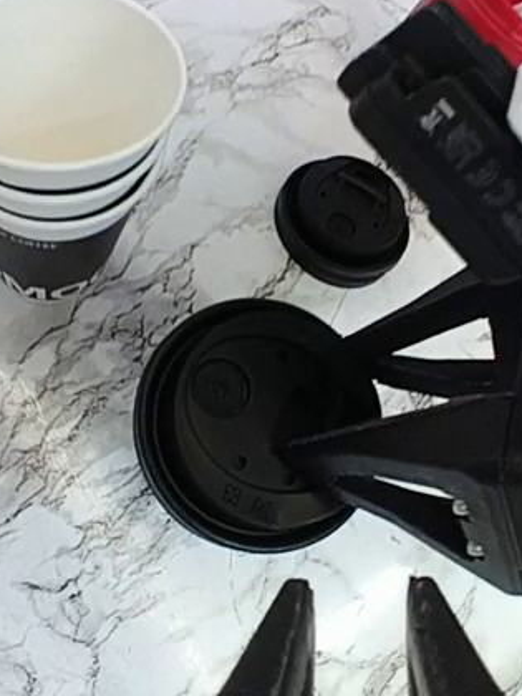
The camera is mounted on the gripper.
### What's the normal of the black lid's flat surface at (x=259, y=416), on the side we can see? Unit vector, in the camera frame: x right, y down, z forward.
x=0.29, y=-0.32, z=-0.90

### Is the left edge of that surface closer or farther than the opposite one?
closer

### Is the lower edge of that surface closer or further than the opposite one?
closer

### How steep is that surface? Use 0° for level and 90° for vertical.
3°

